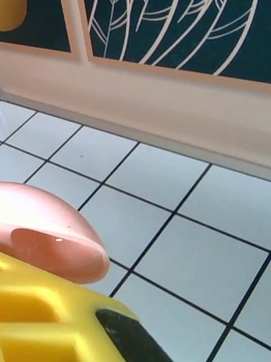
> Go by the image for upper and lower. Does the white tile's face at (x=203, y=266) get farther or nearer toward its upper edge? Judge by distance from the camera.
Farther.
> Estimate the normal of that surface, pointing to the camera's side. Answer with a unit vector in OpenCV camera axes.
[-0.06, -0.69, -0.72]
